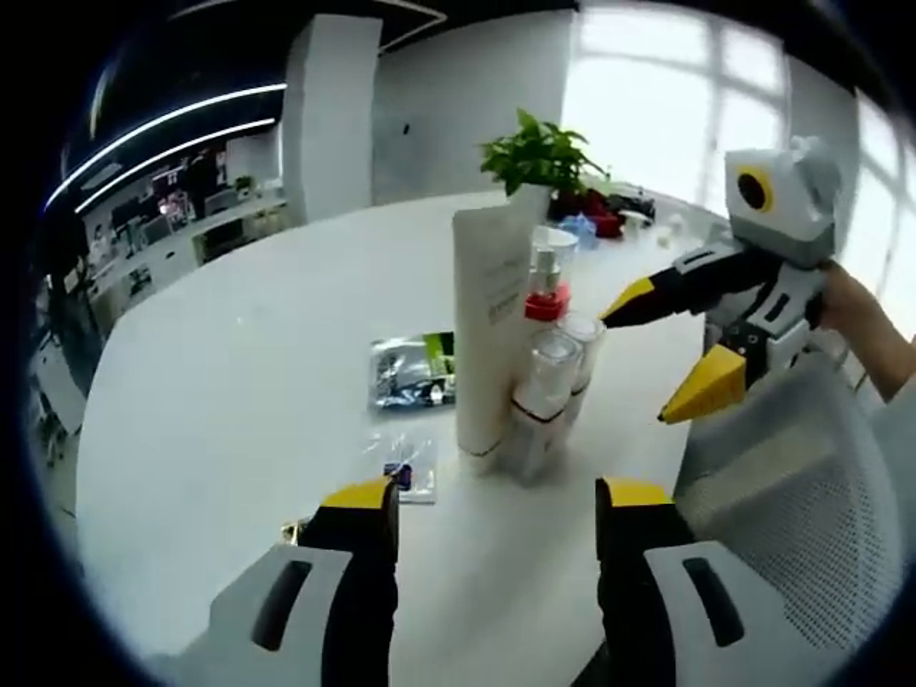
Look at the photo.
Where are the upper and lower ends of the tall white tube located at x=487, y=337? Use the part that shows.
x=497, y=206 and x=478, y=469
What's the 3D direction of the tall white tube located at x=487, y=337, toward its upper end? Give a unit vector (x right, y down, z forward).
x=0.01, y=-0.84, z=-0.54
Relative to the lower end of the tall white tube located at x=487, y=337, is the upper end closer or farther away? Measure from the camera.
closer
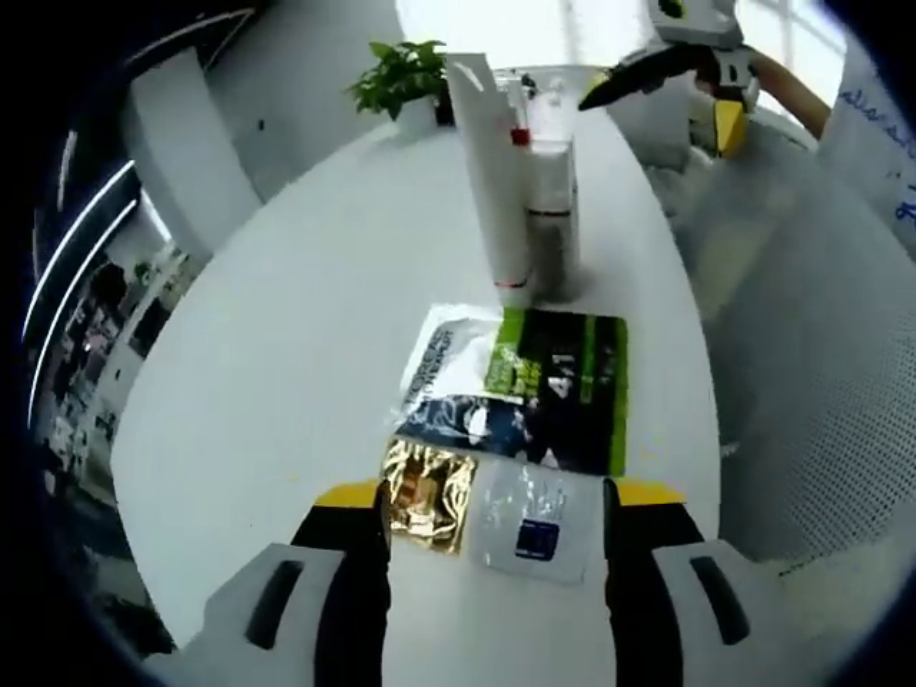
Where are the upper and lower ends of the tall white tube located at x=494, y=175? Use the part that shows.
x=467, y=50 and x=516, y=307
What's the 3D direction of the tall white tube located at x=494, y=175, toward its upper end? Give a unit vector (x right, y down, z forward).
x=-0.25, y=-0.61, z=-0.75
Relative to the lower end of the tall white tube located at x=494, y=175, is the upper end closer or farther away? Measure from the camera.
closer
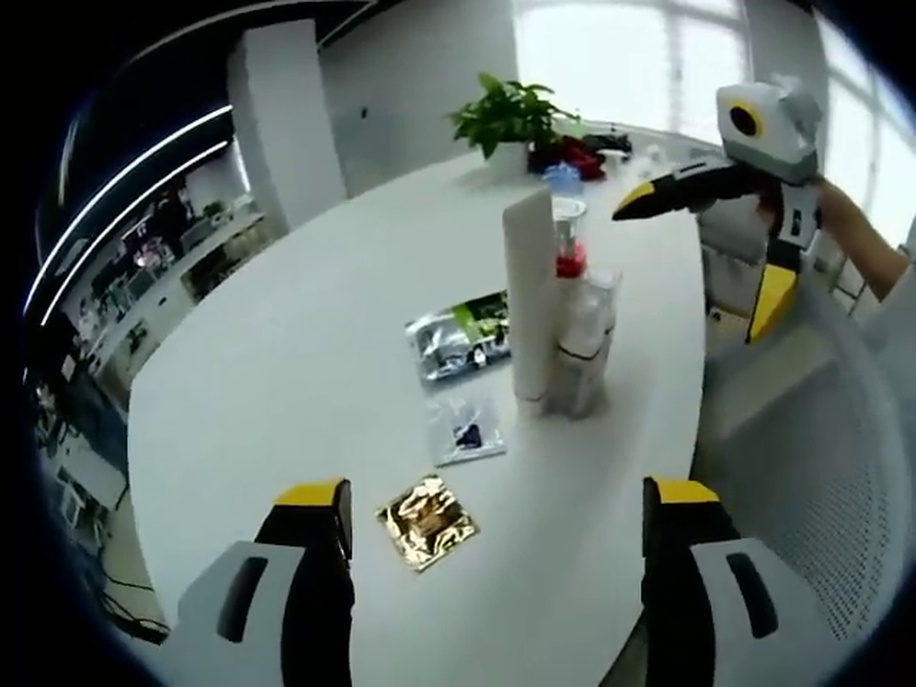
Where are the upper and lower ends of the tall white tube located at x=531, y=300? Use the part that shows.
x=527, y=188 and x=531, y=414
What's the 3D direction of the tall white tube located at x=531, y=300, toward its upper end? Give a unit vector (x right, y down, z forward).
x=-0.16, y=-0.75, z=-0.64
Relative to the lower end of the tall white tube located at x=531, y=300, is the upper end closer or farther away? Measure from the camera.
closer
